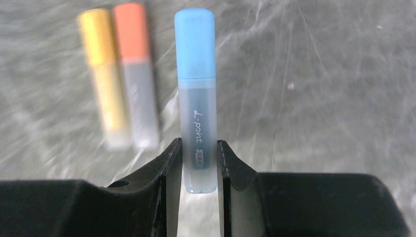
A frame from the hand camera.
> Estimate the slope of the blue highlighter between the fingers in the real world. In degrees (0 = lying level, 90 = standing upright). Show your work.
Ends: upper (x=194, y=8); lower (x=201, y=193)
Axis, lower to upper (right, down, forward): x=-0.03, y=-0.96, z=-0.27
Up: x=-0.13, y=0.16, z=-0.98
Result: 7°.
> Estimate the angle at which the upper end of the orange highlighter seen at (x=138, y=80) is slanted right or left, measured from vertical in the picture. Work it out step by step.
Ends: upper (x=128, y=3); lower (x=146, y=149)
Result: 7° left.
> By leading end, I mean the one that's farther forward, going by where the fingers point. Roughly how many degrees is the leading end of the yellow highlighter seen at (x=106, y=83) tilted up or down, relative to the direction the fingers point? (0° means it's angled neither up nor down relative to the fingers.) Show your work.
Ends: upper (x=90, y=8); lower (x=122, y=149)
Axis, lower to upper (right, down, forward): x=-0.15, y=-0.97, z=-0.18
Fingers: x=0.01, y=-0.77, z=0.64
Result: 51° up.
